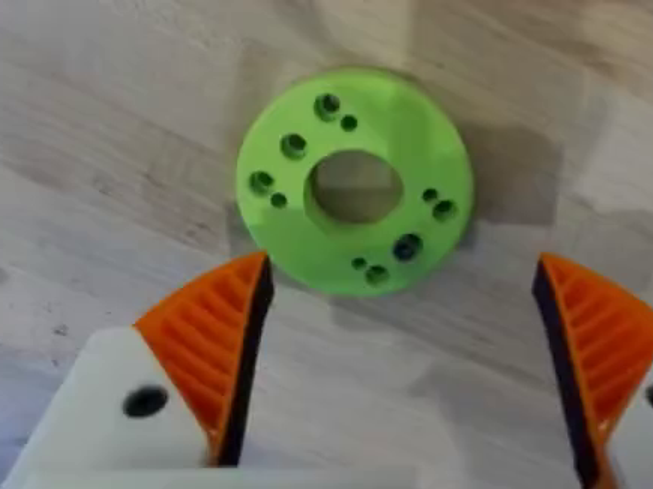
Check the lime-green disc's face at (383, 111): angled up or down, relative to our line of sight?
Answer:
down
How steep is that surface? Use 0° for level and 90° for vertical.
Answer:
0°
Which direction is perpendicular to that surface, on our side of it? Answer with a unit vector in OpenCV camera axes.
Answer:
(-0.12, 0.44, -0.89)
